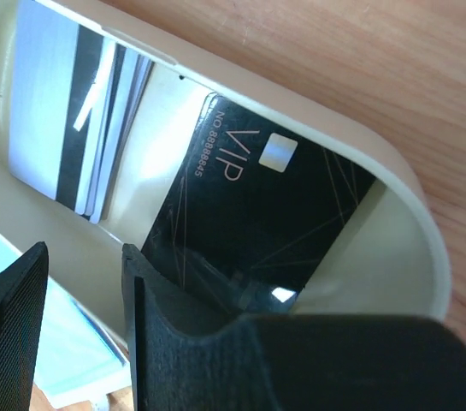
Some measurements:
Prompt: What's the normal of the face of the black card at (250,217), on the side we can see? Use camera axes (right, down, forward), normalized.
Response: [-0.31, 0.29, -0.90]

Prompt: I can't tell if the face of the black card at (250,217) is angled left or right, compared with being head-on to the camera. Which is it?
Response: Left

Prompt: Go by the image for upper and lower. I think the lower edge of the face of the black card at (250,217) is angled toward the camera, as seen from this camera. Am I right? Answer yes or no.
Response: No

